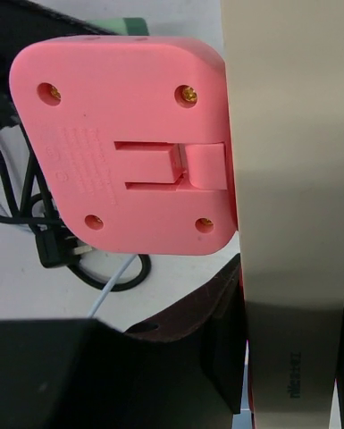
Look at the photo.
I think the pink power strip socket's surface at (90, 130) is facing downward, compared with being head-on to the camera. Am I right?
yes
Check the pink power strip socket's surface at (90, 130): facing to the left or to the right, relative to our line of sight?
to the left
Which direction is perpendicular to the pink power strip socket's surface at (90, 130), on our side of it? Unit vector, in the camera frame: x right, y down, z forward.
[-0.31, 0.52, -0.79]
